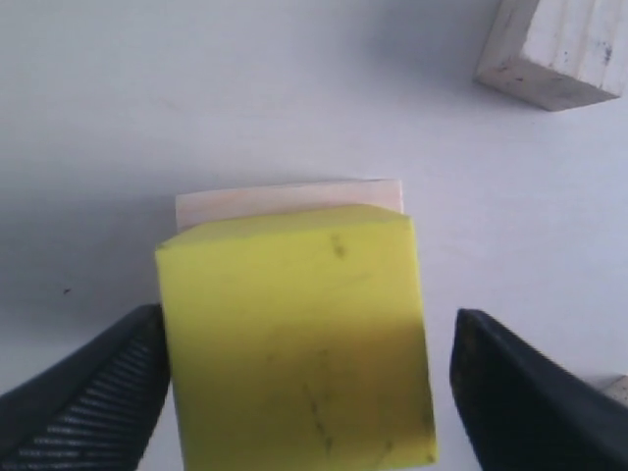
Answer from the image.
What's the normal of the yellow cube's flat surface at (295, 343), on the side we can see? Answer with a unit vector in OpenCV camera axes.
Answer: (0.06, 0.11, -0.99)
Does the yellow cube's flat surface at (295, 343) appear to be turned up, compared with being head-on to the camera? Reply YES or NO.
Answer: NO
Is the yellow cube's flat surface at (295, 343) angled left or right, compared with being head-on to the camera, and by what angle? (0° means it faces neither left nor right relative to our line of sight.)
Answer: Right by 1°.
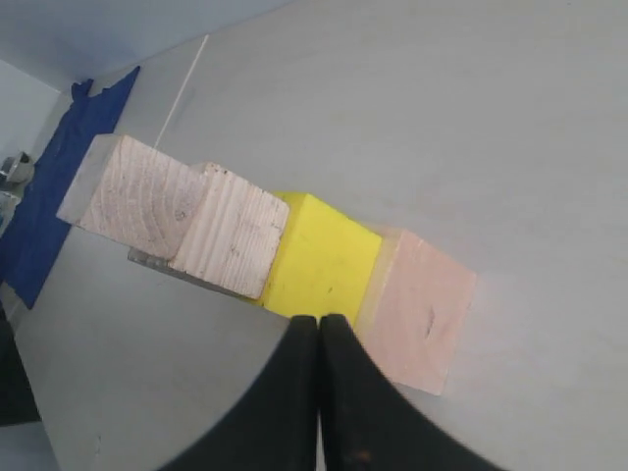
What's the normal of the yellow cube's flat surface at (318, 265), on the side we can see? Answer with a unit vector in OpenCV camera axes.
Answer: (0.59, 0.14, -0.80)
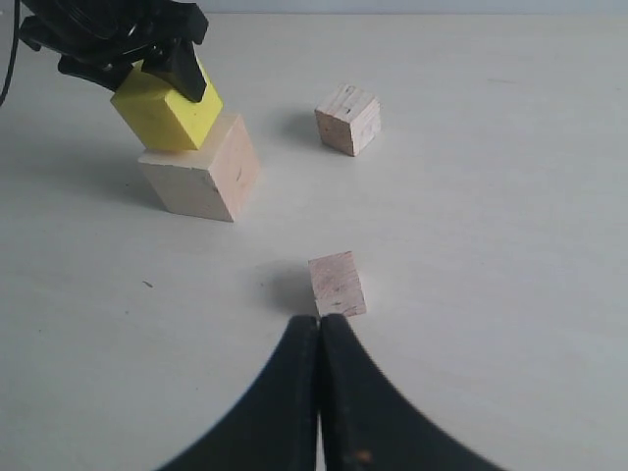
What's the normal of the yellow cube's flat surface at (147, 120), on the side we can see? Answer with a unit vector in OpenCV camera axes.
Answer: (-0.22, 0.85, -0.49)
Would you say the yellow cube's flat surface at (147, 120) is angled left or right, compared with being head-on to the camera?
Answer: Left.
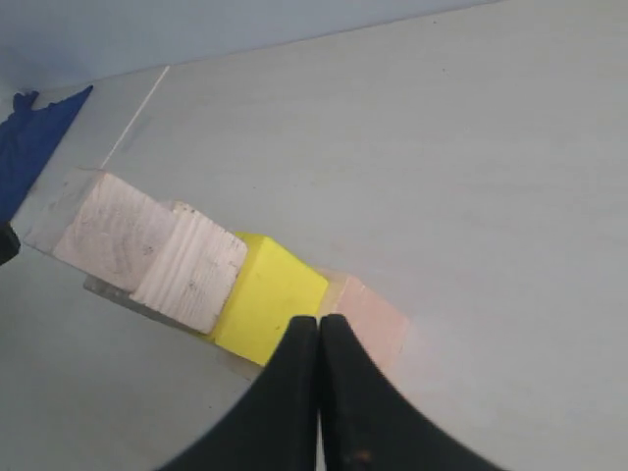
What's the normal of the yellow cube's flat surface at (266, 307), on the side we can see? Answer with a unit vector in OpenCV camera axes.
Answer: (0.68, 0.16, -0.72)
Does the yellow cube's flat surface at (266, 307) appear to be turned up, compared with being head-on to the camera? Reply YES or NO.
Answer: NO
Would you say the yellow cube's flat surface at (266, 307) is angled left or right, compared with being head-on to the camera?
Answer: Right.
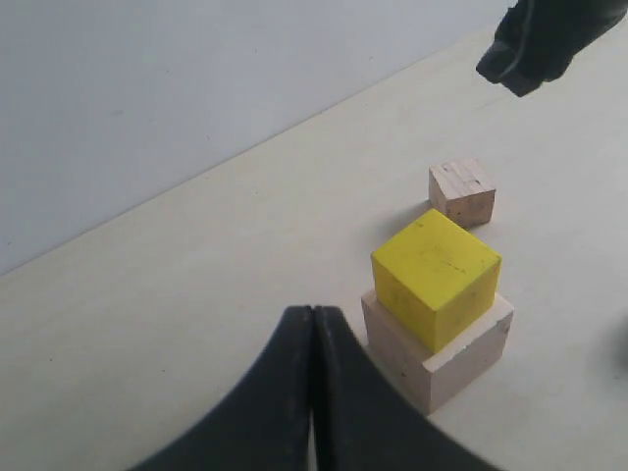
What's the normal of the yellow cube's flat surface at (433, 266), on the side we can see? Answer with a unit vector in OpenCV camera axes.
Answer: (-0.16, -0.61, -0.77)
